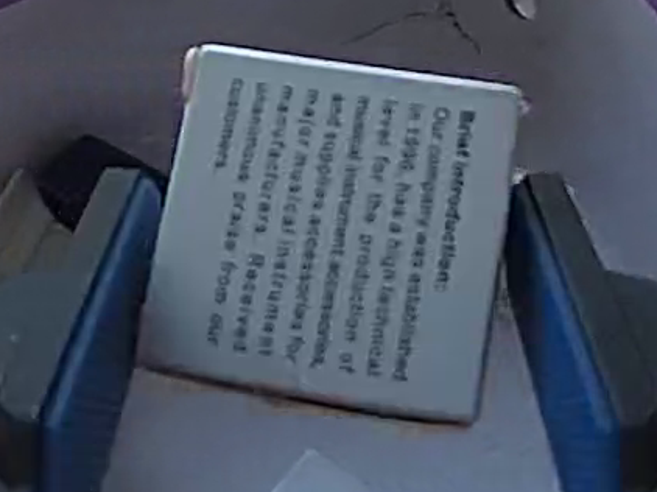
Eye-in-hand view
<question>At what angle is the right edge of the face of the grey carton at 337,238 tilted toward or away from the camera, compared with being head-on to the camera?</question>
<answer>4° toward</answer>
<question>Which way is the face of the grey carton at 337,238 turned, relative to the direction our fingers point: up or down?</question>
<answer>Up</answer>
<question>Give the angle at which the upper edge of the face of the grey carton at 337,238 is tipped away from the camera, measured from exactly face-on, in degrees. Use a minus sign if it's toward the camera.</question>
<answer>7</answer>
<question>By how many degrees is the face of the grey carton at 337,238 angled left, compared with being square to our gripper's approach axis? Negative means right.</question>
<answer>6</answer>
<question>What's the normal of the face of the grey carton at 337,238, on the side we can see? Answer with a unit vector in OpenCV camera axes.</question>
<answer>(-0.08, -0.11, -0.99)</answer>
